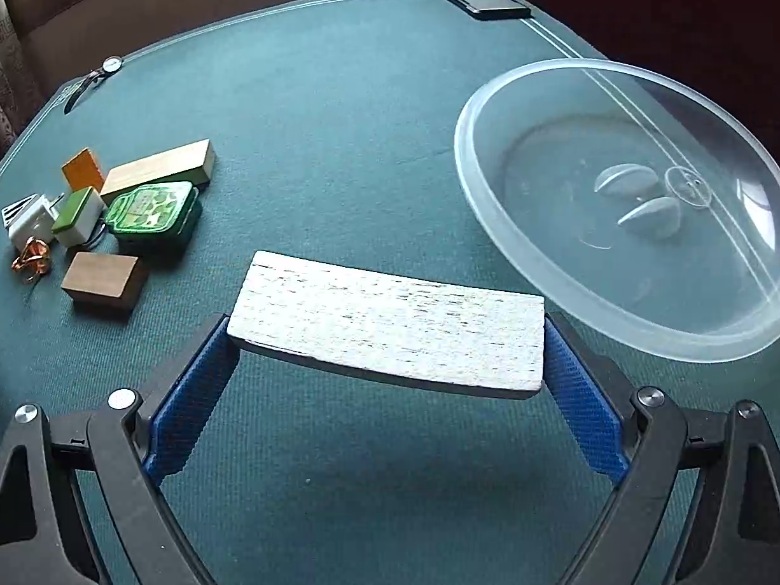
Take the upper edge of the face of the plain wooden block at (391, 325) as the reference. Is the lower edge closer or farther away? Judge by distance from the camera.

closer

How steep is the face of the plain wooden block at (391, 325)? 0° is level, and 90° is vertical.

6°

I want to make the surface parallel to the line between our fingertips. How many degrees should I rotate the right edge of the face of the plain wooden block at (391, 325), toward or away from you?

turn it away from me by 1°

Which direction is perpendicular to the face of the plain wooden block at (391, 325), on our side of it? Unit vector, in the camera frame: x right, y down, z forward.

(-0.01, -0.44, -0.90)

